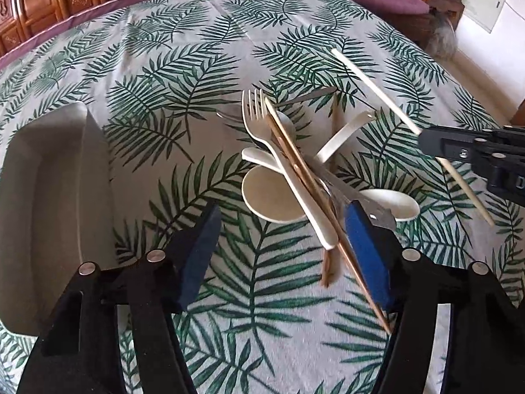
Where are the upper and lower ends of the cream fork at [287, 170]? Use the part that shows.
[237, 94] and [336, 245]
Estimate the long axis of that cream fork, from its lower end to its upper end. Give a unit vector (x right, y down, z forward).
(-0.45, -0.80, 0.39)
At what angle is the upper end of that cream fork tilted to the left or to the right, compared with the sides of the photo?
To the left by 33°.
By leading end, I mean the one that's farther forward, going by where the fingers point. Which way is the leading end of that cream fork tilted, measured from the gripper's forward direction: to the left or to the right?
To the left.
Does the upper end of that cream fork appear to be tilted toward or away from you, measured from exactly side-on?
Away from me.
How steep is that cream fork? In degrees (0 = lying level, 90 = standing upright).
1°.
